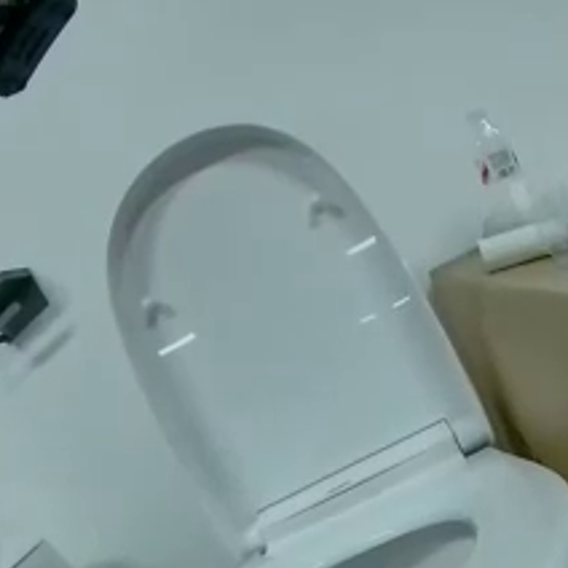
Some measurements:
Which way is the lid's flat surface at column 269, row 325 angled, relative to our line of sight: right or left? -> Left.
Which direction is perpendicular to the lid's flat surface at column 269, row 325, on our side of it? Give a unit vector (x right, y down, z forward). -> [-0.21, -0.15, -0.97]
